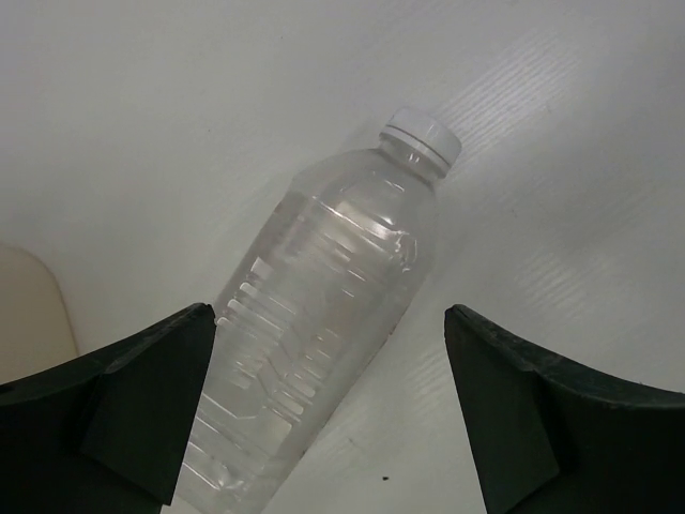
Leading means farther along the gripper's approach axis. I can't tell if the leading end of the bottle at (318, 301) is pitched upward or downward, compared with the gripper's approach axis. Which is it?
upward
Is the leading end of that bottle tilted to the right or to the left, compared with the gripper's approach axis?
to the right
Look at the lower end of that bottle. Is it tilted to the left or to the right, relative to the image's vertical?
to the left
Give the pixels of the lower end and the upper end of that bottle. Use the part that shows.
(199, 510) and (424, 114)
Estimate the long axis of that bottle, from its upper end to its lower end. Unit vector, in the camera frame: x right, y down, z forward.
x=-0.49, y=0.87, z=0.05
